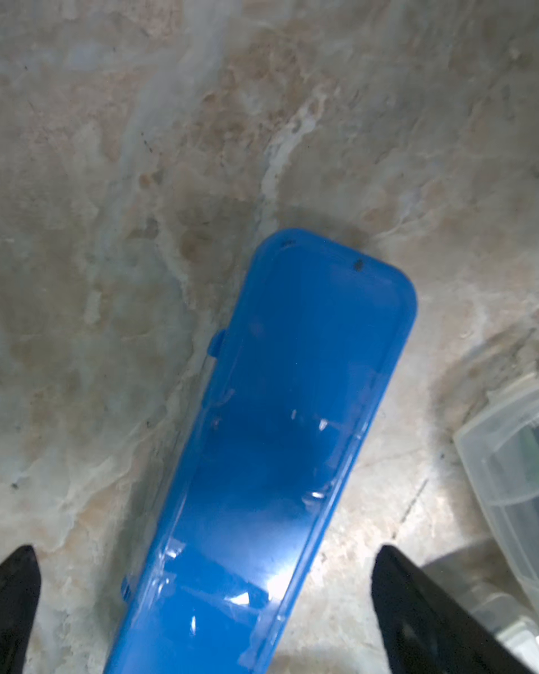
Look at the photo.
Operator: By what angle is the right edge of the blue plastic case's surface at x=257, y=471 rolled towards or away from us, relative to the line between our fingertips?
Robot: 2° towards
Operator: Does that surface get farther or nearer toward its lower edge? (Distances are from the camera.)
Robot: farther
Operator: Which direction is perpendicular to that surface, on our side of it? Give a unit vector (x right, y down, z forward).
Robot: [0.13, 0.12, -0.98]
